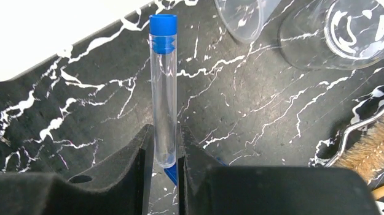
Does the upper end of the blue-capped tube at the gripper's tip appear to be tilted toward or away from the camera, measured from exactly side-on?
toward the camera
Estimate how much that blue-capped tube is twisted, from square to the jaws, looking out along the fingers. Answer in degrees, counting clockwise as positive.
0
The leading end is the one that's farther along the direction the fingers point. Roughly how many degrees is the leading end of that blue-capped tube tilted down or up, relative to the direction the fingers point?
up by 69 degrees
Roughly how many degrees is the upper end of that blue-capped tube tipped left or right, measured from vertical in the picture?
left by 2 degrees
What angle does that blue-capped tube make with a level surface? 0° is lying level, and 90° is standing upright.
21 degrees
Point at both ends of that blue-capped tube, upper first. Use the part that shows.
x=162, y=14 and x=167, y=168
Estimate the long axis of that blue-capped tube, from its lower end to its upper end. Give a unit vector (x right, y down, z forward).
[0.02, -0.86, -0.51]
